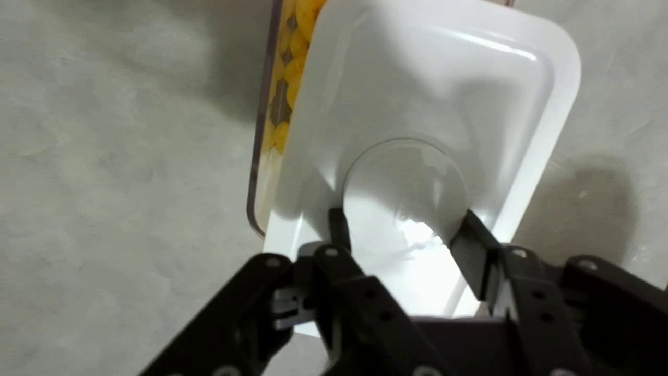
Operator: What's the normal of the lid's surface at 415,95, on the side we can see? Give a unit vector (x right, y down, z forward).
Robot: [0.00, 0.35, -0.94]
